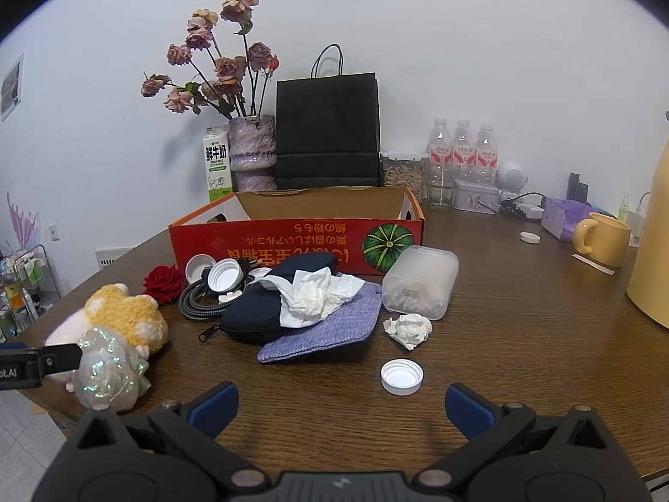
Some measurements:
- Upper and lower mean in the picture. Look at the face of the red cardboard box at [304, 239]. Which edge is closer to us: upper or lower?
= the upper edge
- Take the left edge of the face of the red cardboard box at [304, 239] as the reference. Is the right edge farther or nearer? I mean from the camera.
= nearer
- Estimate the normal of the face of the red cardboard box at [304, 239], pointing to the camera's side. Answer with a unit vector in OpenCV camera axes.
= [-0.12, 0.39, -0.91]
